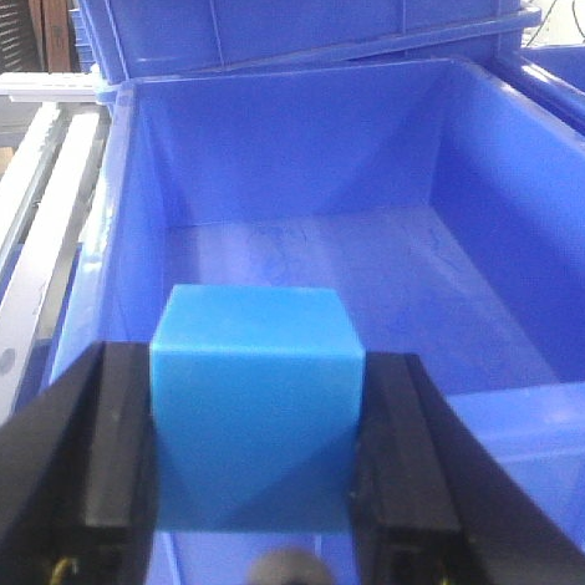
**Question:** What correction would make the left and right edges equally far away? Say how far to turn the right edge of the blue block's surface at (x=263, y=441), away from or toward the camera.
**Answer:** Turn it 4° toward the camera.

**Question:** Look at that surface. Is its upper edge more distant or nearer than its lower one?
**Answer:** Nearer.

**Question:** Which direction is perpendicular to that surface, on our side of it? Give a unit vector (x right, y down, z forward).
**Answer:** x=0.10, y=0.41, z=-0.91

